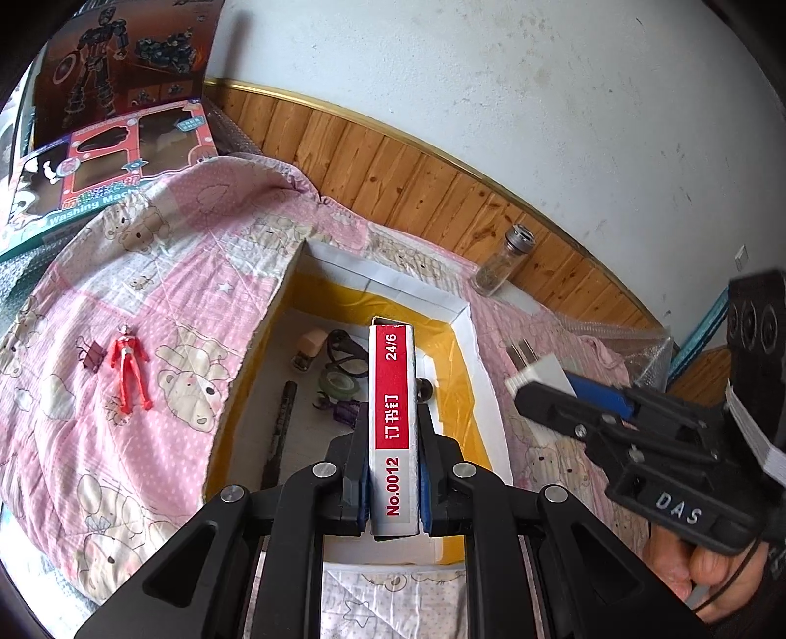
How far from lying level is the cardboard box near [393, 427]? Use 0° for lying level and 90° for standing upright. 23°
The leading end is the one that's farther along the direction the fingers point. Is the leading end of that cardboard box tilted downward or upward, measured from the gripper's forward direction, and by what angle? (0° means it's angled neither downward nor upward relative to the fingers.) 55° upward
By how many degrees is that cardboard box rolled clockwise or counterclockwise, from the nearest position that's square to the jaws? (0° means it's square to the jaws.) 2° counterclockwise
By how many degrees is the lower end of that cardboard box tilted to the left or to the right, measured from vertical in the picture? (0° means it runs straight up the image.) 2° to the right
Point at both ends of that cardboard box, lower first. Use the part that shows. [396, 536] and [390, 317]
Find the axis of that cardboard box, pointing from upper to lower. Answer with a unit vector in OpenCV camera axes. (0.03, 0.93, -0.37)
